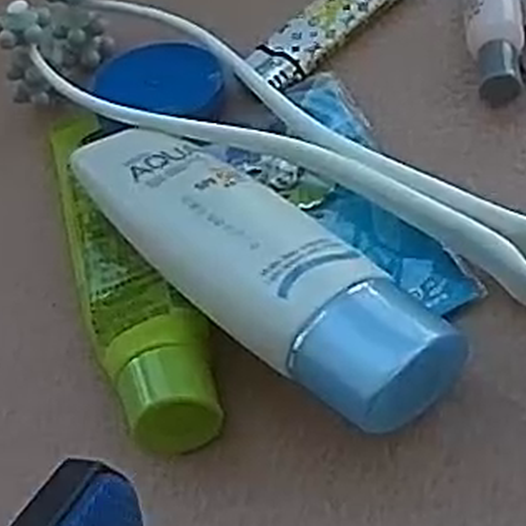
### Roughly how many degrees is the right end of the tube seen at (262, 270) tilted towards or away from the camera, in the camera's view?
Towards by 37°.

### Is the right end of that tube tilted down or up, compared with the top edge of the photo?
Down.

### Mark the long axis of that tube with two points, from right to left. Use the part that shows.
(439, 402) and (91, 132)

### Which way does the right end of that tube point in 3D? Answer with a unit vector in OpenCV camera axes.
(0.65, 0.49, -0.58)

